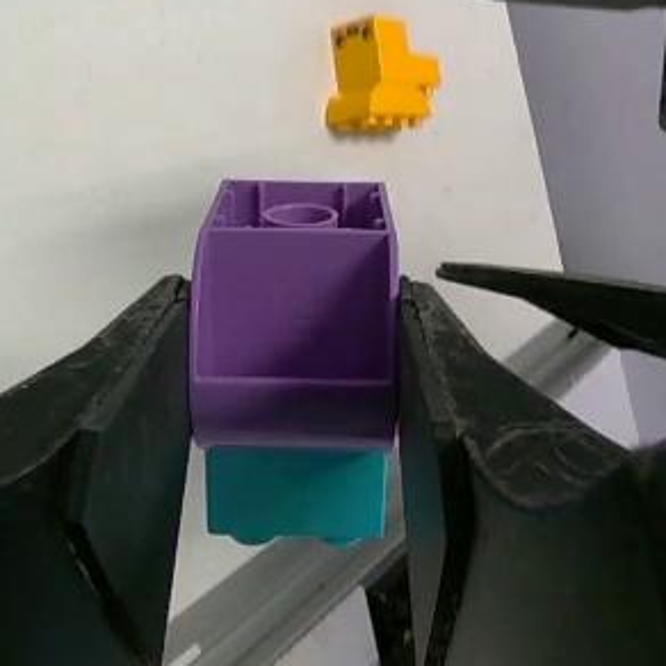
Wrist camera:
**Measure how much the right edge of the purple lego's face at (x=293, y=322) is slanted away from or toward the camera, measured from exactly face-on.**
1 degree away

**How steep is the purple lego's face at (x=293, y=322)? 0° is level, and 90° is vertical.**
48 degrees

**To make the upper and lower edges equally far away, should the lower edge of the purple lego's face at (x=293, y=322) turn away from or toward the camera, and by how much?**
turn it 2 degrees away from the camera

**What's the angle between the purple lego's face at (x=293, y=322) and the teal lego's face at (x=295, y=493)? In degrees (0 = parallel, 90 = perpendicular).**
30 degrees

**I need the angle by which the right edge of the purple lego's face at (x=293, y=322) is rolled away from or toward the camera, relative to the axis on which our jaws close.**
3 degrees away

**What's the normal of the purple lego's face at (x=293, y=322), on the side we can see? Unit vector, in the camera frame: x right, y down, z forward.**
x=0.05, y=-0.03, z=-1.00

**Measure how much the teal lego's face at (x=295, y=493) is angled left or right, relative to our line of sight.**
4 degrees left

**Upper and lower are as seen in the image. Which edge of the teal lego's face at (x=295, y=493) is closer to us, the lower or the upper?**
upper

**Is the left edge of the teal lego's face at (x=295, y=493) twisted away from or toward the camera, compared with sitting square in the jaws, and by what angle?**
0 degrees

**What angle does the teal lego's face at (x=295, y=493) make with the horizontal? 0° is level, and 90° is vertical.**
58 degrees

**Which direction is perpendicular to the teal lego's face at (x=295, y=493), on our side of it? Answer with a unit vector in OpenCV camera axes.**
x=-0.01, y=0.47, z=-0.88

